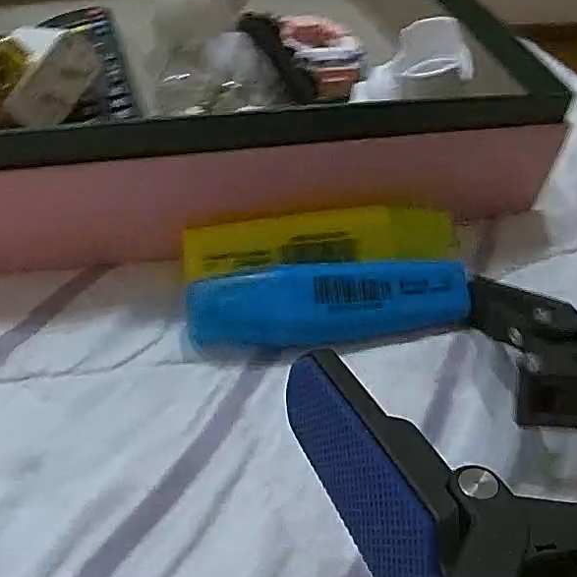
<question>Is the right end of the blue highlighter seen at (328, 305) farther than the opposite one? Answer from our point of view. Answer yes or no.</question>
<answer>Yes.</answer>
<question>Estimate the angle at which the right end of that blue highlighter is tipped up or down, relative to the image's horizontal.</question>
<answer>Up by 4°.</answer>
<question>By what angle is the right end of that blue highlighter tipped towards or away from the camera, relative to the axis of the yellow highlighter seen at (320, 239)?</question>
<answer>Away from the camera by 1°.</answer>
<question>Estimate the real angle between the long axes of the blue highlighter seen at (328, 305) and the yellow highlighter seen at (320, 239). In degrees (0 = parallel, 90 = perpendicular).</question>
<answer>2°.</answer>
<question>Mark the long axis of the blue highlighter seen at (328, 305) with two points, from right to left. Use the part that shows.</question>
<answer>(469, 292) and (184, 313)</answer>
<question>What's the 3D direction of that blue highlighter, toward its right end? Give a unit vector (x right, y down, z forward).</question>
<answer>(0.95, -0.04, 0.31)</answer>
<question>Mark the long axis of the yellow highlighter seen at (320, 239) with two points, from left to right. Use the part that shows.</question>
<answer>(179, 250) and (458, 225)</answer>
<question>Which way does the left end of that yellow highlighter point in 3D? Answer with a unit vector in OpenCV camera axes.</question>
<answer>(-0.96, 0.07, -0.29)</answer>
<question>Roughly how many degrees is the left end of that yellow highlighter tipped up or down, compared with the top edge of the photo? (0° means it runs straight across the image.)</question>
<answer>Down by 5°.</answer>
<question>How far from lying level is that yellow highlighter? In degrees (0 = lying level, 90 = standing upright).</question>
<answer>1°.</answer>
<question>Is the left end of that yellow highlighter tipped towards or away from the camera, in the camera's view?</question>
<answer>Towards the camera.</answer>
